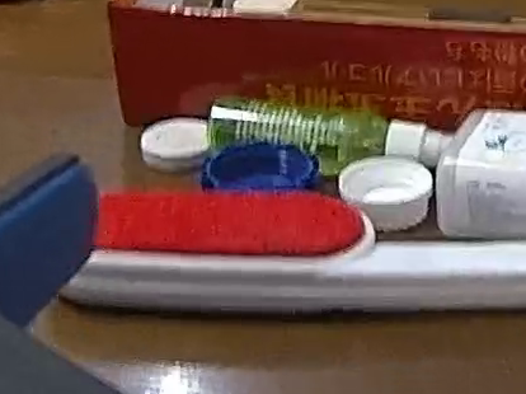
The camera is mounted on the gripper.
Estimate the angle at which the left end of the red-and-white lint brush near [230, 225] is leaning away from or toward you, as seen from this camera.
4° away from me

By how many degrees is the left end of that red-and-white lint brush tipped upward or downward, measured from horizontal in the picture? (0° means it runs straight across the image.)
1° upward

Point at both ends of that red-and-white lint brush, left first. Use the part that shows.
[94, 221] and [367, 225]

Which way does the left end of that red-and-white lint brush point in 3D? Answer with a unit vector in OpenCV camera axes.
(-1.00, 0.00, 0.04)

